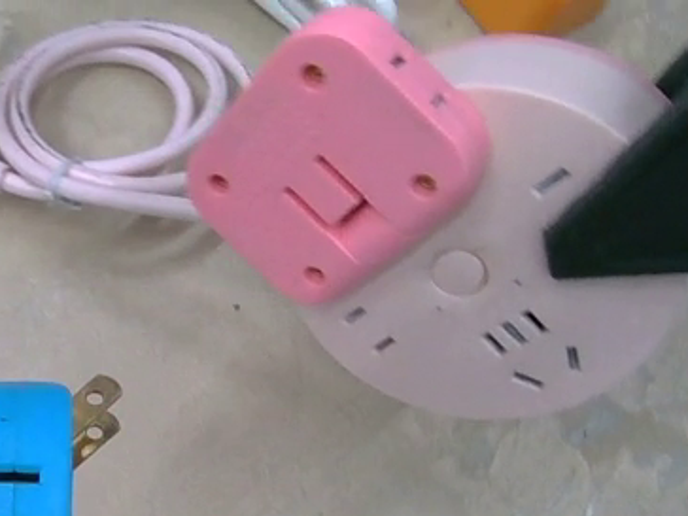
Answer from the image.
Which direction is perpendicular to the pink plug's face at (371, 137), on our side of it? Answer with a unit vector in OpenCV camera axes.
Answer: [-0.31, 0.47, -0.83]
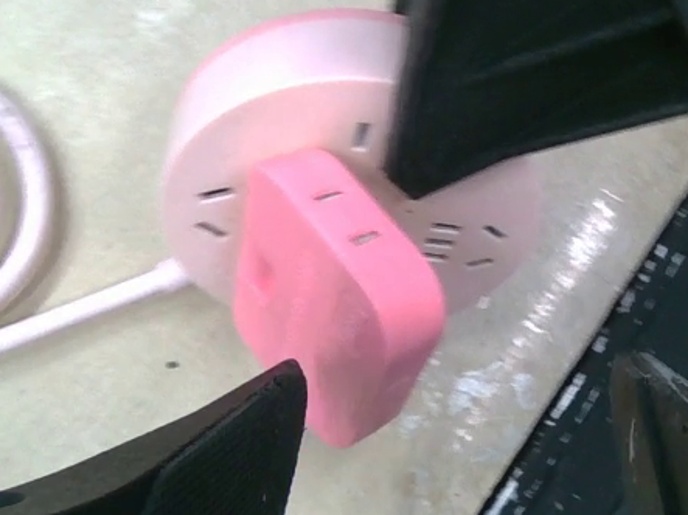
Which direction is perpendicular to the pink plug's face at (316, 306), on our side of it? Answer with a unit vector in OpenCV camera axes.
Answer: [-0.80, 0.34, -0.49]
